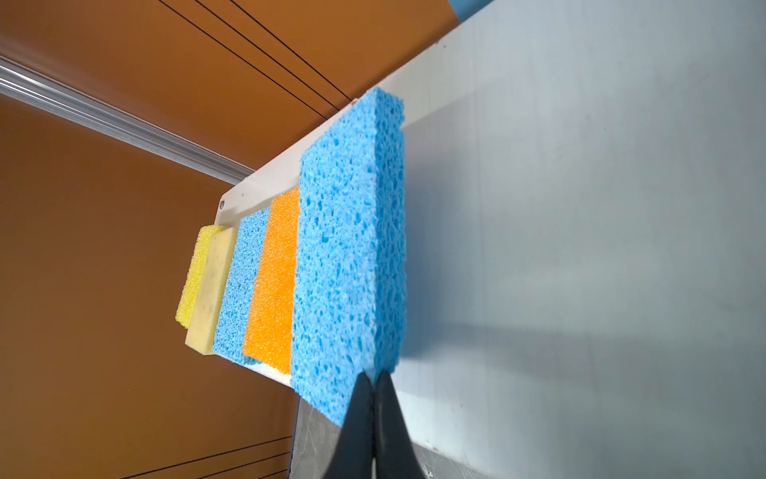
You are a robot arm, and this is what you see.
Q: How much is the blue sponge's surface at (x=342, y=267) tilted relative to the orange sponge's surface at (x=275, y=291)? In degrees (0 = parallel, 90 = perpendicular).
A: 9 degrees
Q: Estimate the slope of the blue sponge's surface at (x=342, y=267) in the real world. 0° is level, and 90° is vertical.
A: 9 degrees
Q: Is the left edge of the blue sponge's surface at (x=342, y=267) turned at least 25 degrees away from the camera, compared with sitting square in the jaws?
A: Yes
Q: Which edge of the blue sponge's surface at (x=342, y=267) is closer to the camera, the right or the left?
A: Right
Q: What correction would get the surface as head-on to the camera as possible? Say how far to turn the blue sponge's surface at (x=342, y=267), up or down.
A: Turn it down by 4 degrees
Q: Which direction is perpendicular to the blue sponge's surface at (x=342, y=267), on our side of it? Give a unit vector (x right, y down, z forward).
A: (-0.72, -0.10, -0.68)
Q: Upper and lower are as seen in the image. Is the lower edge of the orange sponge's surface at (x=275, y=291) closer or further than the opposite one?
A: Closer
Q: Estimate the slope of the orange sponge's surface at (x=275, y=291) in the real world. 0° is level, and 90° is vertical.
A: 1 degree
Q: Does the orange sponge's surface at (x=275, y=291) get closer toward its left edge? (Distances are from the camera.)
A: No
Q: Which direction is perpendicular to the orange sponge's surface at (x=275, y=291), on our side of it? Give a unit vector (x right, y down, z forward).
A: (-0.66, -0.24, -0.71)
